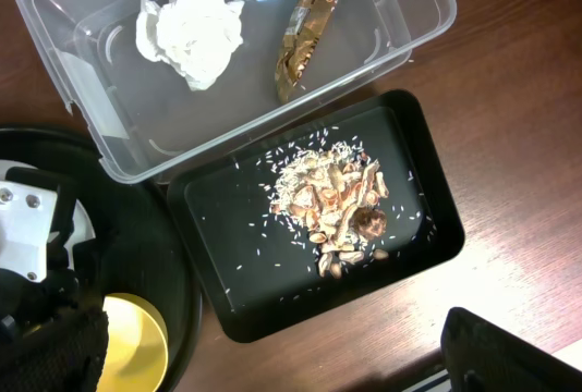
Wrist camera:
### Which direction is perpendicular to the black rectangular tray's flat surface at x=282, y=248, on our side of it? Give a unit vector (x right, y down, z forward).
(0.09, 0.06, -0.99)

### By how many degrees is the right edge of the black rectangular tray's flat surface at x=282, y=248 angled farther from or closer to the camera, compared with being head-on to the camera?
Farther by 4°.

